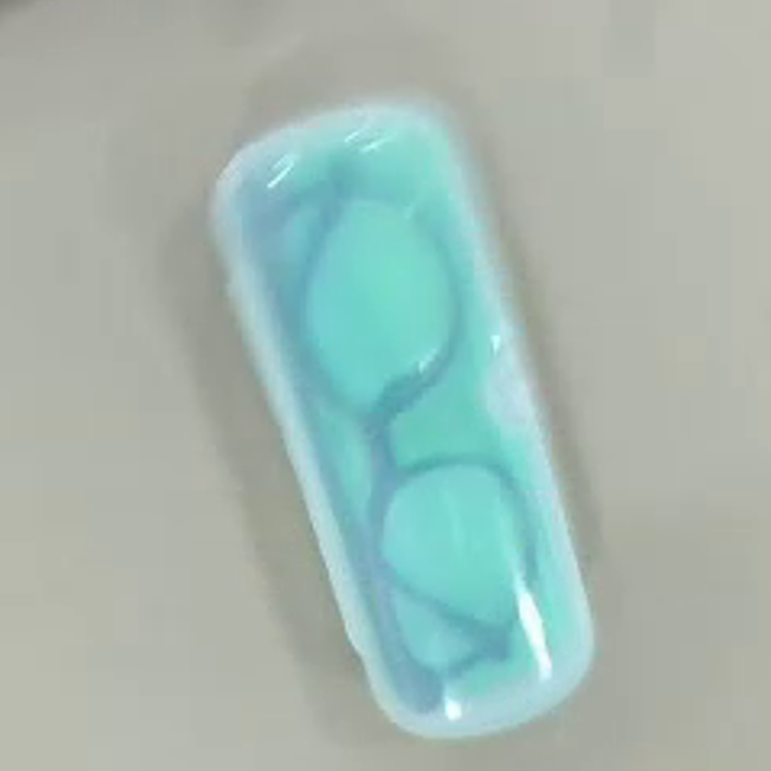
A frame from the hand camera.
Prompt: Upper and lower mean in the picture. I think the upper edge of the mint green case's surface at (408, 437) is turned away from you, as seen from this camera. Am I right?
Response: Nope.

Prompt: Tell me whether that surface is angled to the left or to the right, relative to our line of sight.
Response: To the right.

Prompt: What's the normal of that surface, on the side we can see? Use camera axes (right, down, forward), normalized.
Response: [0.15, 0.10, -0.98]

